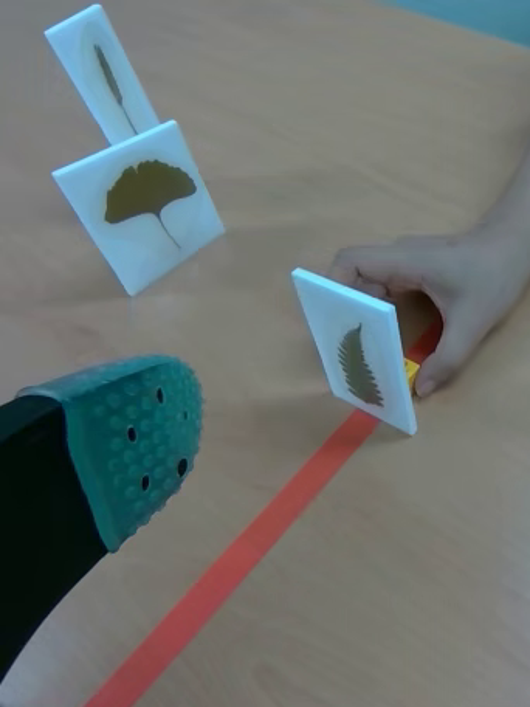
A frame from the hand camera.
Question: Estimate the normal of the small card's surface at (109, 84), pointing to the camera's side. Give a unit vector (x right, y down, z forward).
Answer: (0.85, 0.26, -0.46)

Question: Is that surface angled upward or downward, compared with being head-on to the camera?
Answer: Downward.

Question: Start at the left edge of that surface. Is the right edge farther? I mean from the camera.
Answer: Yes.

